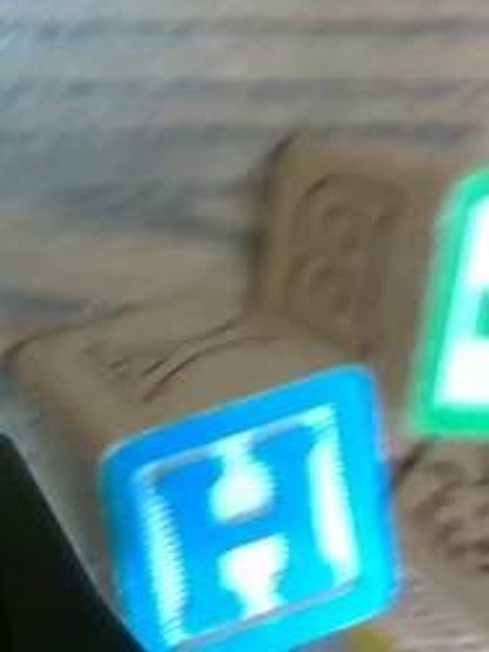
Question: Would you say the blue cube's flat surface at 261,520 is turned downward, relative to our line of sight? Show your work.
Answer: Normal (right, down, forward): (0.50, 0.30, -0.81)
Result: yes

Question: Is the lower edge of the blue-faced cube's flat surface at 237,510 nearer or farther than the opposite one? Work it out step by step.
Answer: Normal (right, down, forward): (0.50, 0.29, -0.81)
Result: farther

